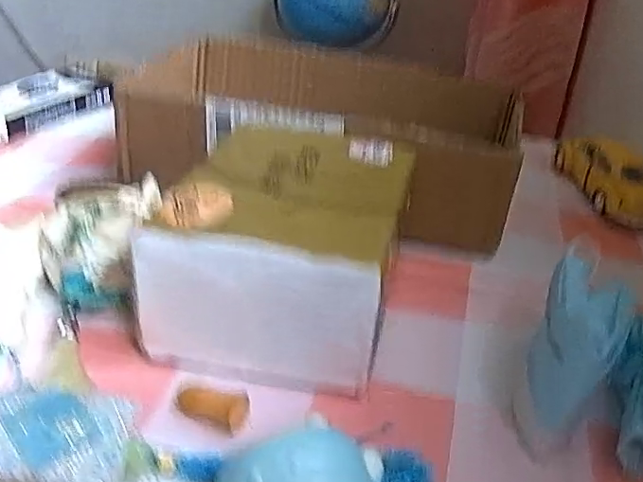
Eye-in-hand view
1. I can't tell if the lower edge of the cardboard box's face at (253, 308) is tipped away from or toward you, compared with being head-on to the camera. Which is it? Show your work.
Normal (right, down, forward): x=-0.20, y=0.41, z=-0.89
Result: Away.
